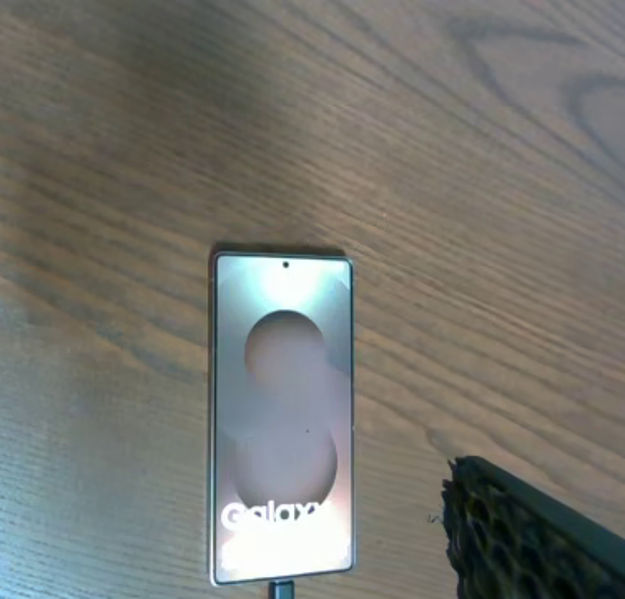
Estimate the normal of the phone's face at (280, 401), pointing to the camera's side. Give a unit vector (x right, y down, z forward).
(0.46, -0.04, -0.88)
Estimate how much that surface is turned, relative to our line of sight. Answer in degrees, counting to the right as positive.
24
